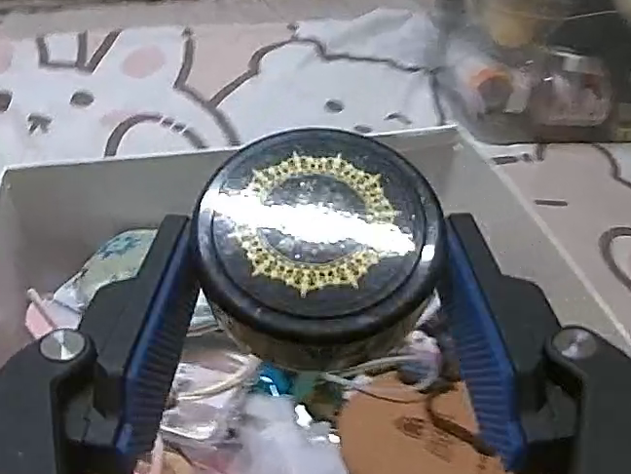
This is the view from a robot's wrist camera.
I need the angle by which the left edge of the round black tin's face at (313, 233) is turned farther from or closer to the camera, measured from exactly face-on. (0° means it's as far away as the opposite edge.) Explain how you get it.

Normal (right, down, forward): [0.03, -0.51, -0.86]
Result: Closer to the camera by 2°.

